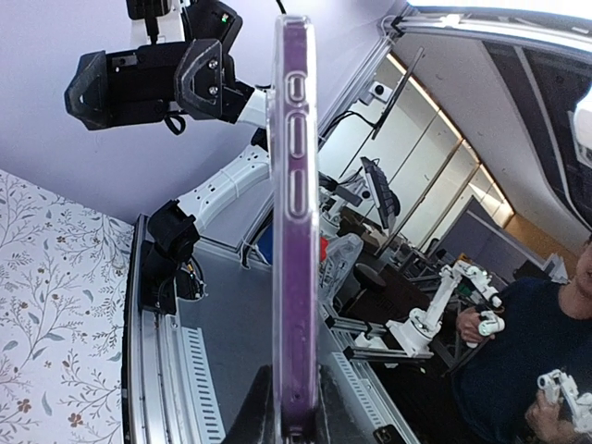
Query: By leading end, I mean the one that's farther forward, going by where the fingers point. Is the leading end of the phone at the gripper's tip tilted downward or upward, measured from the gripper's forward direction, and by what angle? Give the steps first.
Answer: Ends: upper (292, 15); lower (298, 442)
Axis, lower to upper (right, down, forward): x=-0.02, y=-0.99, z=0.12
Fingers: x=0.00, y=-0.44, z=0.90
Result: Up by 57°.
